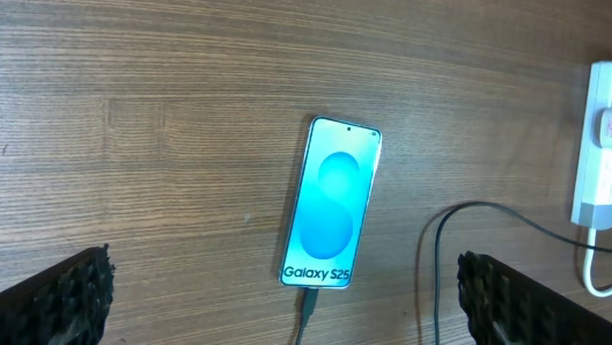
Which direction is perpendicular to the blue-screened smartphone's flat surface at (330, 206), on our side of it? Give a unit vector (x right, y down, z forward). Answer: (0.38, 0.17, -0.91)
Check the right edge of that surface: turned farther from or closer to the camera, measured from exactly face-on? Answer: farther from the camera
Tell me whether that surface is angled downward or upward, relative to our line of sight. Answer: downward
